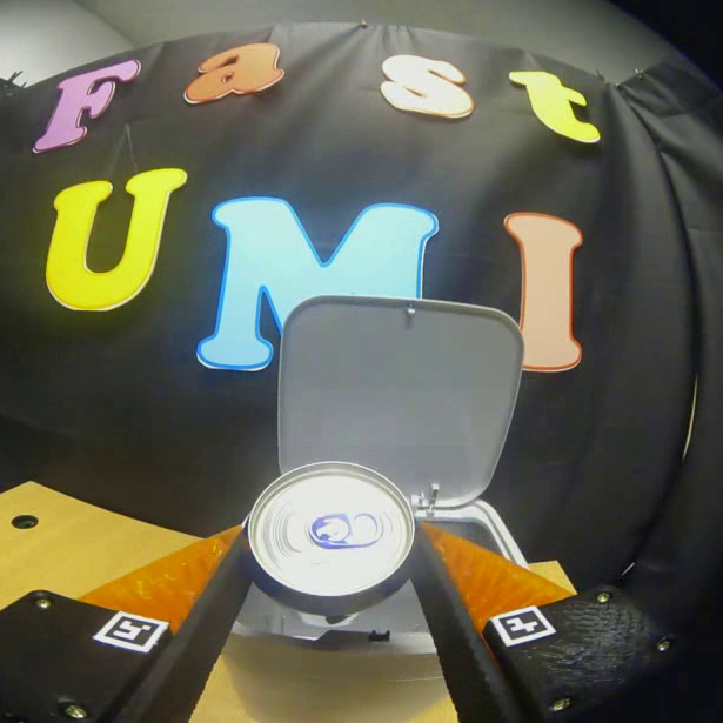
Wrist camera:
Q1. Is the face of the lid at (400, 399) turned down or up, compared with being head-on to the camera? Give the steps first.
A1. Normal (right, down, forward): [0.01, 0.29, -0.96]
Result: down

